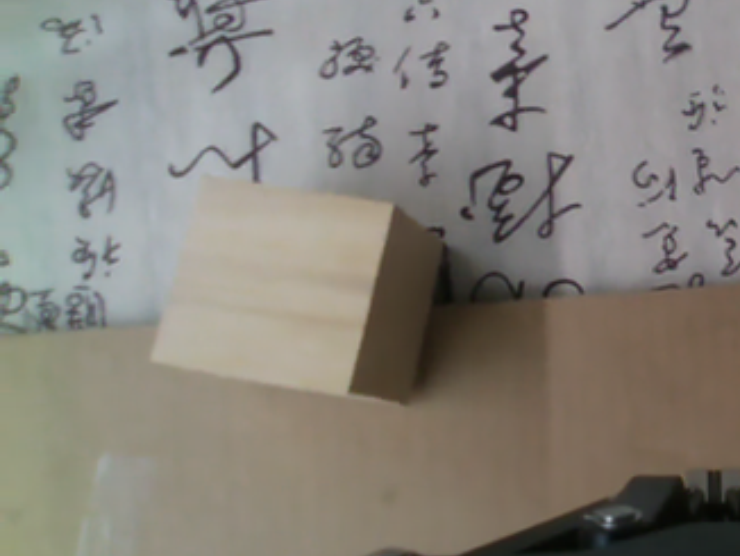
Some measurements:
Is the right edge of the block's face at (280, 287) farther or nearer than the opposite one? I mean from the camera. nearer
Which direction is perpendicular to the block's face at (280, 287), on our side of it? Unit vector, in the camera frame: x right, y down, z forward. (-0.31, -0.15, -0.94)
